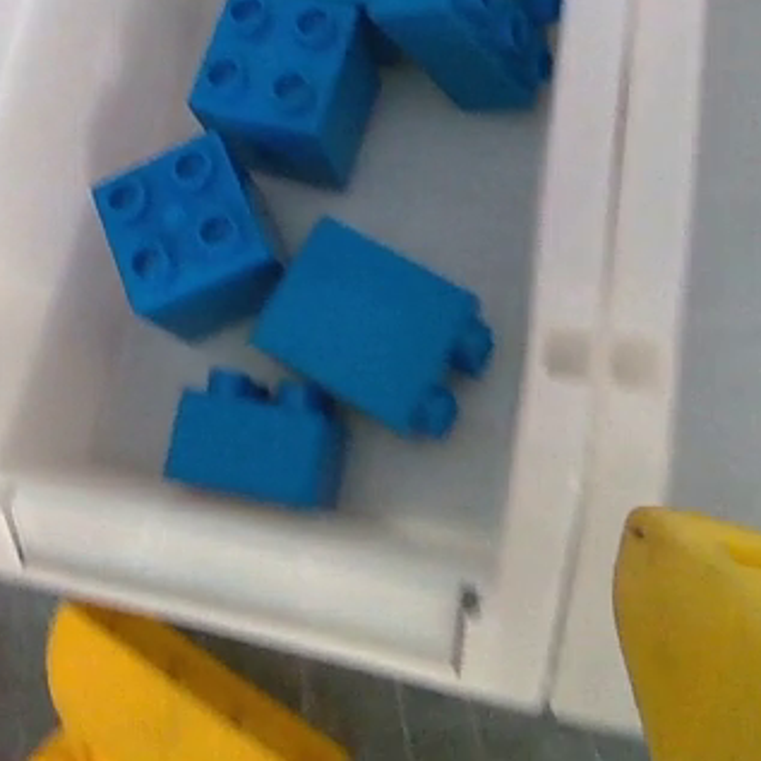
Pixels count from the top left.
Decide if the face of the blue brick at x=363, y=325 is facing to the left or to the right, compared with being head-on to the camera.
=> To the left.
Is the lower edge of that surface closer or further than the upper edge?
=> Closer.
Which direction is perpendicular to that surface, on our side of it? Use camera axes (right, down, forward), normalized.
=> [-0.13, -0.11, -0.99]
